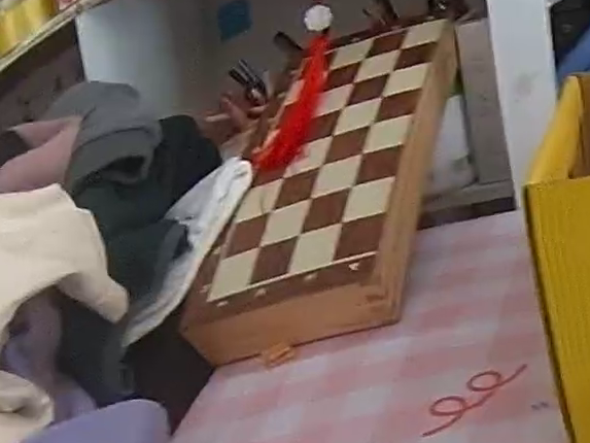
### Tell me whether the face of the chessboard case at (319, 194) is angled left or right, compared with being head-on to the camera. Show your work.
Normal (right, down, forward): [-0.46, -0.66, -0.59]
Result: left

